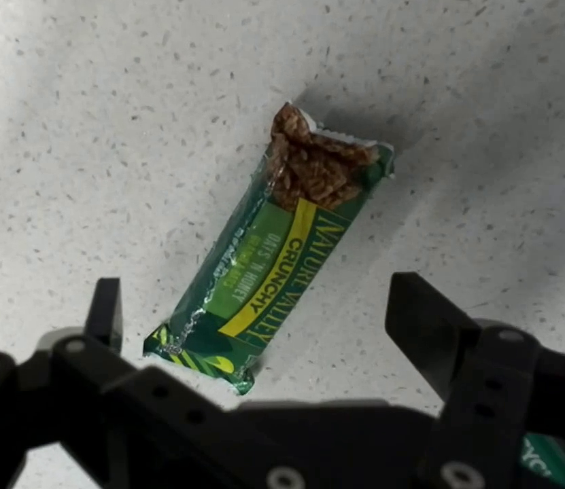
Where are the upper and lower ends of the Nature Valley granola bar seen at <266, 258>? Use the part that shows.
<349, 123> and <188, 385>
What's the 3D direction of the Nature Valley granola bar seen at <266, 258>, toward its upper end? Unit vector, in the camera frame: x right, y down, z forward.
x=0.50, y=-0.84, z=-0.22
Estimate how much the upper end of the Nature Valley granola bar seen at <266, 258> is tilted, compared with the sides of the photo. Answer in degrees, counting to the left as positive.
-31
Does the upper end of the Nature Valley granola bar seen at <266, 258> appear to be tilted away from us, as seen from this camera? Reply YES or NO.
NO
